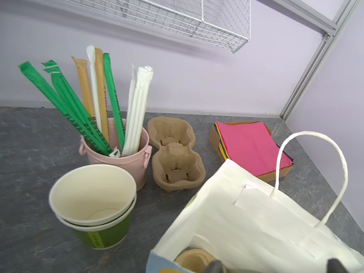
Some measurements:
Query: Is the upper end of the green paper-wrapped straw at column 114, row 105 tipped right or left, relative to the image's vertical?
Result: Left.
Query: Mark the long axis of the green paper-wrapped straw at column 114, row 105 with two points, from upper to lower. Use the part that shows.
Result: column 103, row 52 and column 124, row 150
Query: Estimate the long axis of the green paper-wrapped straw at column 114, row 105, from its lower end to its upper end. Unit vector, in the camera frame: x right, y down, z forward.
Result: [-0.06, -0.96, -0.26]
